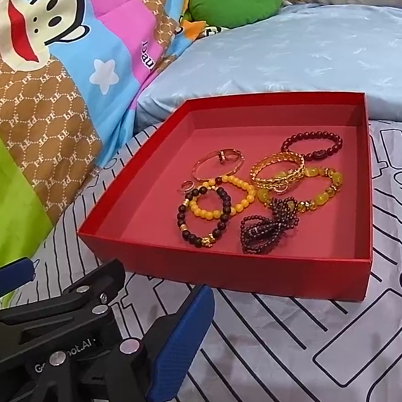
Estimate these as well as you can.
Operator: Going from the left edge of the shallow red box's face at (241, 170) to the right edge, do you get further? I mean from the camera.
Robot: no
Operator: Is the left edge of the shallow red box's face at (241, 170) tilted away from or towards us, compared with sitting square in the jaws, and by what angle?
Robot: away by 3°
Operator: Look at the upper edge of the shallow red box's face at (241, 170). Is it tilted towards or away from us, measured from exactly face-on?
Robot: away
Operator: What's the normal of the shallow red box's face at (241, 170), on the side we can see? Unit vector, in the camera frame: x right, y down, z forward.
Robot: [-0.32, -0.71, -0.63]
